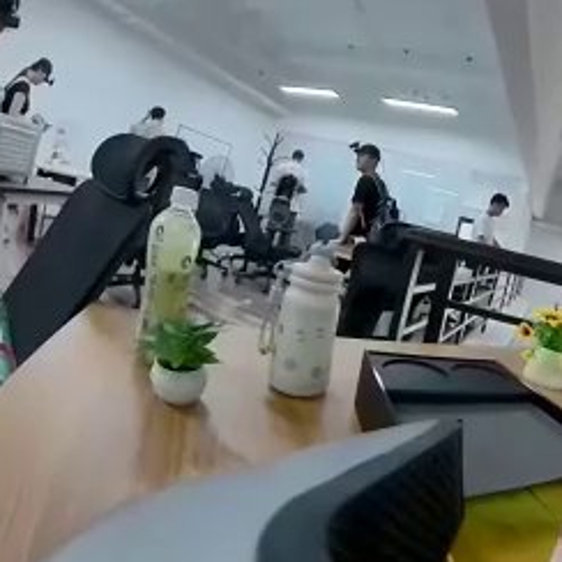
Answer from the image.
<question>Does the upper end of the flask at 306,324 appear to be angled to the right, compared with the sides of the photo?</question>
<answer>yes</answer>
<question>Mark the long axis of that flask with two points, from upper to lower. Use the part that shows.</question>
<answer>319,254 and 296,396</answer>
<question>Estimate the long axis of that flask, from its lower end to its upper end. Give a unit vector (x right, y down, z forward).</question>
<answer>[0.19, -0.98, -0.02]</answer>
